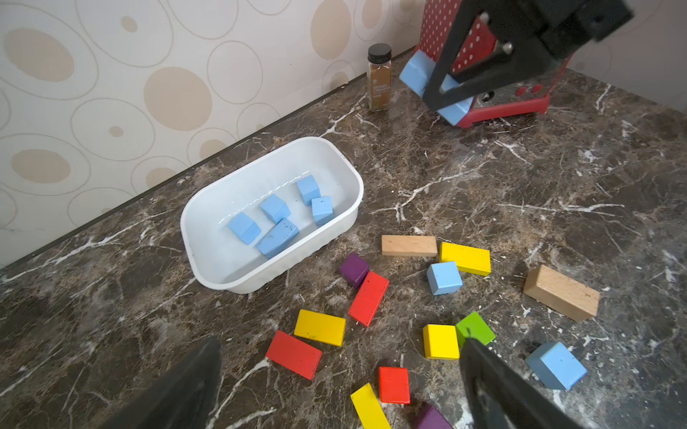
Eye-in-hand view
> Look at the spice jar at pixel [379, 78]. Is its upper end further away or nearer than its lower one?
Nearer
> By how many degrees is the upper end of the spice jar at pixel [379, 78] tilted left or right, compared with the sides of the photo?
1 degree right
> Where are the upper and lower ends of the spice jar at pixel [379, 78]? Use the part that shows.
[380, 42] and [379, 111]
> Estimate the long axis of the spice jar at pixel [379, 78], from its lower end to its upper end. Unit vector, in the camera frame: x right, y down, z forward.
x=-0.11, y=-0.58, z=-0.81
